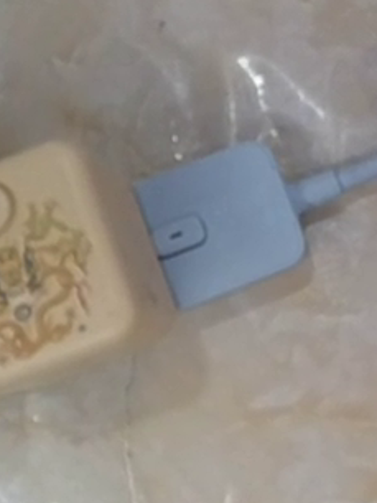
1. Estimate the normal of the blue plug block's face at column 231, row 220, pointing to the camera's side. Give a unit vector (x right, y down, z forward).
x=-0.21, y=-0.09, z=-0.97
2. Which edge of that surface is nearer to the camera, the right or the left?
the right edge
